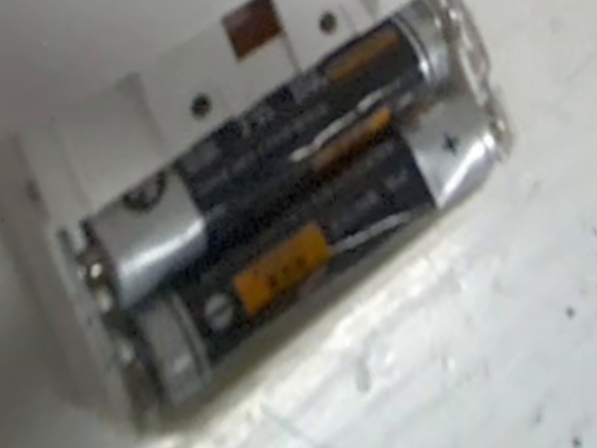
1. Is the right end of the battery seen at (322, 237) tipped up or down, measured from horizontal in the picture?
up
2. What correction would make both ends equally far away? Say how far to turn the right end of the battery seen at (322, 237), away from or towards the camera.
turn it towards the camera by 20 degrees
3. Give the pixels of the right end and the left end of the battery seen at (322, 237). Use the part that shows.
(489, 118) and (144, 364)
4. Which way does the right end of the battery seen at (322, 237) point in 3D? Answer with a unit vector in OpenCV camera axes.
x=0.81, y=-0.49, z=0.33
